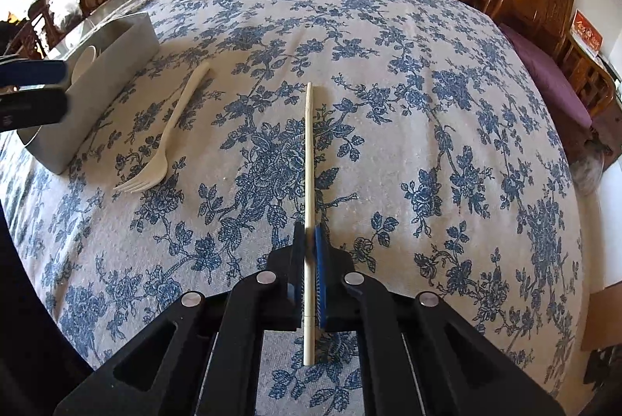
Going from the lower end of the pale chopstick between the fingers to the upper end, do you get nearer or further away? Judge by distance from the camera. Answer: Further away.
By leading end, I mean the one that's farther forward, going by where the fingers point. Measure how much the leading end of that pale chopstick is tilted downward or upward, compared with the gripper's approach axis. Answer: 43° up.
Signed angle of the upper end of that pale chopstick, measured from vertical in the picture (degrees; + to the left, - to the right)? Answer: 0
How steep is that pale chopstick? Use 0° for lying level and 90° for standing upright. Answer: 3°.
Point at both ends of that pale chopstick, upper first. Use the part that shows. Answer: column 308, row 82 and column 310, row 365
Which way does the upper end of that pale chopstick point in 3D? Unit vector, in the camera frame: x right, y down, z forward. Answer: [-0.01, -0.92, 0.40]
